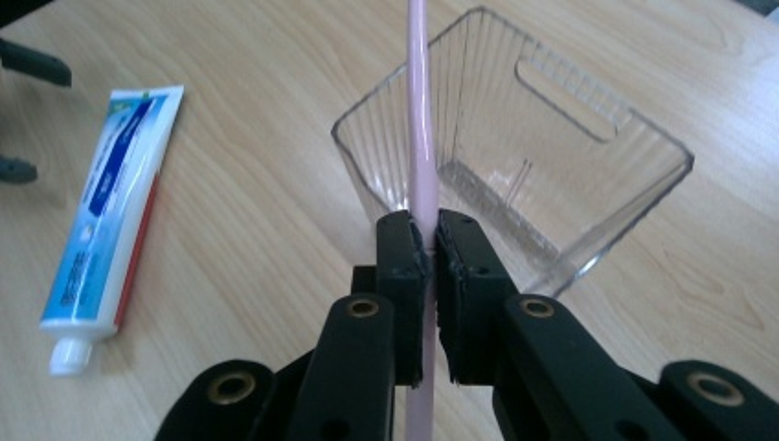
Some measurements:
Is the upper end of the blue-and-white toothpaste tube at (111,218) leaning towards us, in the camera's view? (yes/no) no
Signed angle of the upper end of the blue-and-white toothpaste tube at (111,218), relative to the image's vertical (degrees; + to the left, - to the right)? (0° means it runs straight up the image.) -15
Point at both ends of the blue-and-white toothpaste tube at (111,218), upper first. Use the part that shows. (151,75) and (68,375)
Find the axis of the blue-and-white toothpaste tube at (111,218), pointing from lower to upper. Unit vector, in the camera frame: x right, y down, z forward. [-0.08, -0.88, 0.46]
